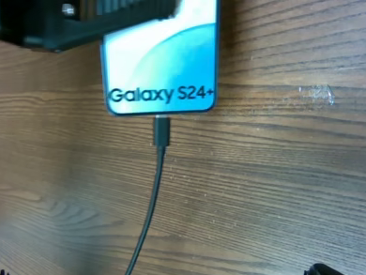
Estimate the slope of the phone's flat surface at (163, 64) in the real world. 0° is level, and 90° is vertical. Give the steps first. Normal (right, down, forward): x=0.13, y=0.23, z=-0.96
Up: x=-0.54, y=0.16, z=-0.83
Result: 40°
